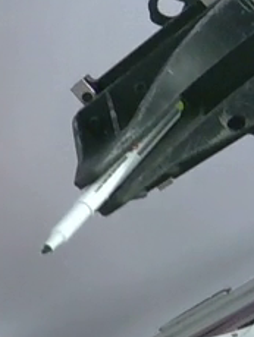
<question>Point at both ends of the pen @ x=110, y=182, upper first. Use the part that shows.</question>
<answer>x=185, y=105 and x=41, y=252</answer>
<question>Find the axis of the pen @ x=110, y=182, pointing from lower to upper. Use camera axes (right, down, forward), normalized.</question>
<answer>x=0.47, y=-0.53, z=0.71</answer>
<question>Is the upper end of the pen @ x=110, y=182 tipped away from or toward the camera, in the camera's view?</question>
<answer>Away from the camera</answer>
